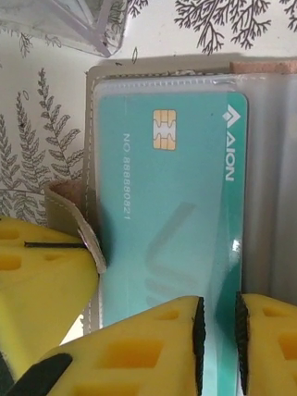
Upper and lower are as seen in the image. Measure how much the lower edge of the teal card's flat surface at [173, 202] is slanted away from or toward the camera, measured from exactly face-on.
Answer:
Away by 12 degrees.
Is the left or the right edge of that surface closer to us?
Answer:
Right.
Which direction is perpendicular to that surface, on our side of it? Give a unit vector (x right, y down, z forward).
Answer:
[-0.71, 0.15, -0.69]
